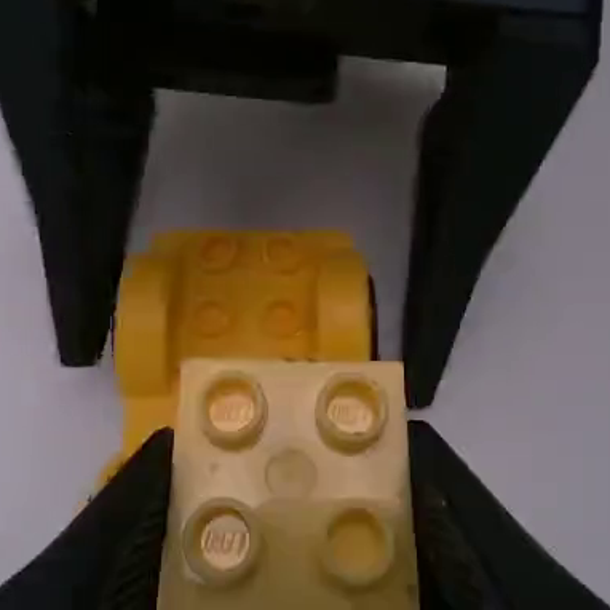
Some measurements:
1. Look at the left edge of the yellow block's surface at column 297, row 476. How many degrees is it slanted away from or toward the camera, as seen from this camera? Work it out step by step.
Normal (right, down, forward): [0.00, -0.31, -0.95]
Result: 0 degrees.
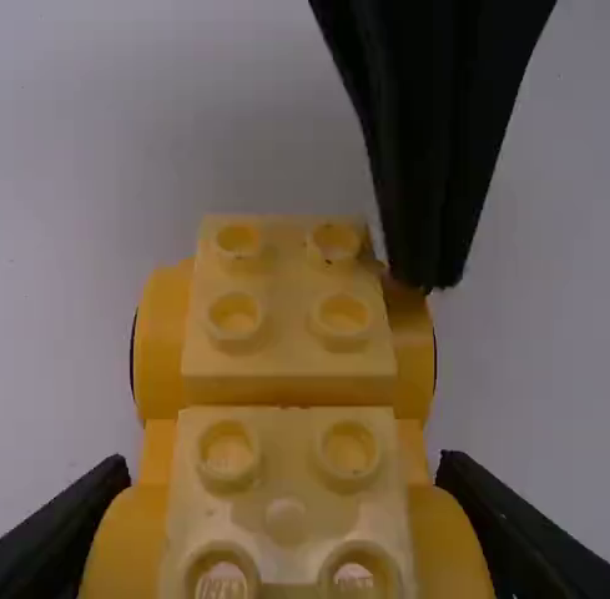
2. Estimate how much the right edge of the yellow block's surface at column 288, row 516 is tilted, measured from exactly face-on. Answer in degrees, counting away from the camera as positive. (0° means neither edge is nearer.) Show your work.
Normal (right, down, forward): [0.07, -0.63, -0.77]
Result: 3
